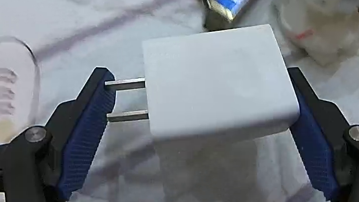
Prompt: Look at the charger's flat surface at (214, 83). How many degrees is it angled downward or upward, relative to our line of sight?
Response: 25 deg upward.

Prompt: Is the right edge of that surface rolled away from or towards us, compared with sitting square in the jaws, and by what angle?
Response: 1 deg away from us.

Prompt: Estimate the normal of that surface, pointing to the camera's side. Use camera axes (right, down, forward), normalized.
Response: [-0.01, -0.37, -0.93]

